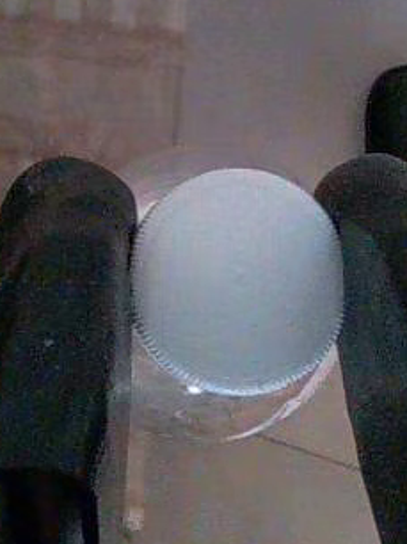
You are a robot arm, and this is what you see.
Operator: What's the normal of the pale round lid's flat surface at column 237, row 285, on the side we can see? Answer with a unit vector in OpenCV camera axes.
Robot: x=0.04, y=-0.14, z=-0.99
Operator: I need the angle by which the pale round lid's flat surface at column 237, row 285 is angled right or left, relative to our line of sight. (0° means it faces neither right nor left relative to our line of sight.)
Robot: 5 degrees right.
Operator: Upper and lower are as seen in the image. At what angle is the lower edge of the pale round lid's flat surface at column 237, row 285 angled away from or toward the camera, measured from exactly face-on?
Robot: 7 degrees toward the camera.
